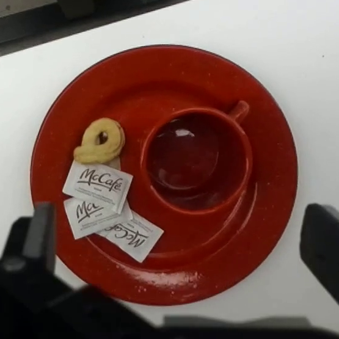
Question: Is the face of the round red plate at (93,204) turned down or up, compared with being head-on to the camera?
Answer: Down.

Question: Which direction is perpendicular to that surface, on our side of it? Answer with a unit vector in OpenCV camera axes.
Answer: x=0.14, y=0.15, z=-0.98

